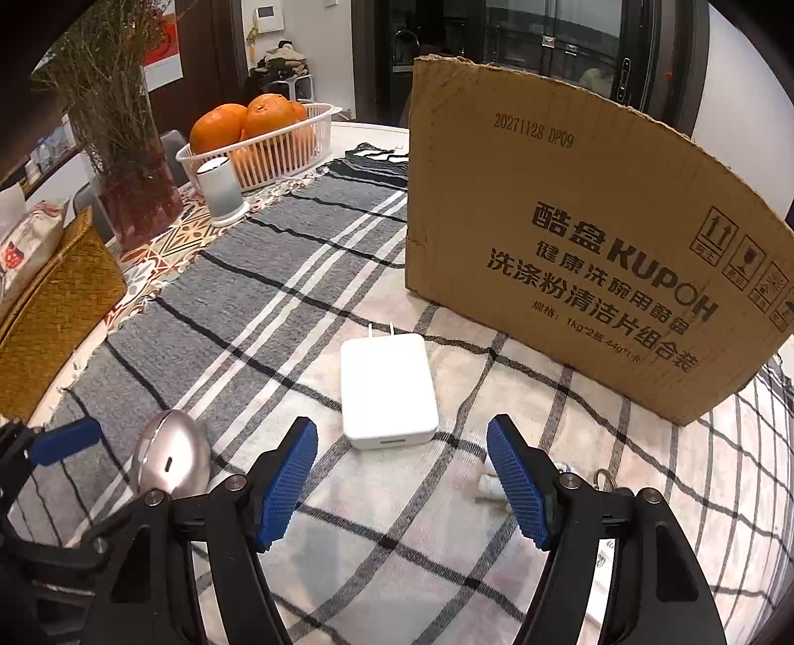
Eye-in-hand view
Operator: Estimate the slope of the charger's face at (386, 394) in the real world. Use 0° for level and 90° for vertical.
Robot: 4 degrees
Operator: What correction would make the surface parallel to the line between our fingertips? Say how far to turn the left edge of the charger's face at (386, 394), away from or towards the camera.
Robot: turn it towards the camera by 1 degree
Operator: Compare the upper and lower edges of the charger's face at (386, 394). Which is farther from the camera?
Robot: upper
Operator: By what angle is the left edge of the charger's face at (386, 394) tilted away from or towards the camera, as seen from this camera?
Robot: away by 3 degrees
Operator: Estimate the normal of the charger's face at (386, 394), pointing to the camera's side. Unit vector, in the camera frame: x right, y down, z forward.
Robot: (-0.02, -0.58, -0.81)
